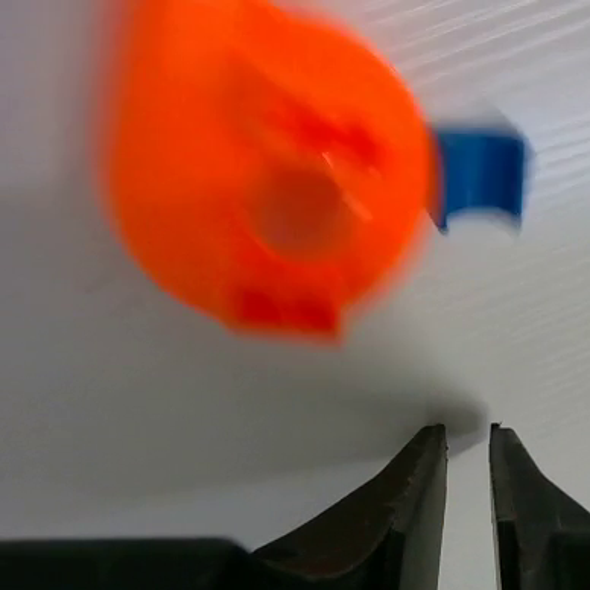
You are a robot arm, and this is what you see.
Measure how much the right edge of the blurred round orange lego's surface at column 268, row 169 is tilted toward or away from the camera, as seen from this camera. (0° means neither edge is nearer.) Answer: away from the camera by 5 degrees
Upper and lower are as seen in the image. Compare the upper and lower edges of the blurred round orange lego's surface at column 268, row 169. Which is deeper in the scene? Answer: the lower edge
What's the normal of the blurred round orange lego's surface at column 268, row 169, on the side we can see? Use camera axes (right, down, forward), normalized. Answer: (0.12, 0.49, -0.86)
